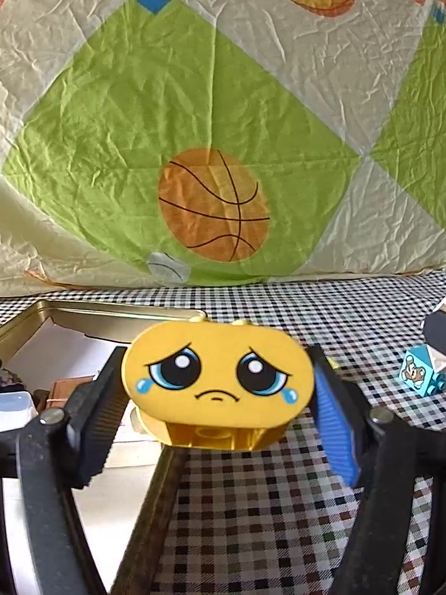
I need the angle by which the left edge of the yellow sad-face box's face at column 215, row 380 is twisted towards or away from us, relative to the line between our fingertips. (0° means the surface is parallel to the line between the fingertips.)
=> 2 deg towards
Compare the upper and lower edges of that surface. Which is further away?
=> upper
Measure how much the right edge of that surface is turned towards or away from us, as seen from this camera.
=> 3 deg away
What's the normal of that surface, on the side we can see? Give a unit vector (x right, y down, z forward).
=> x=0.07, y=-0.63, z=-0.77
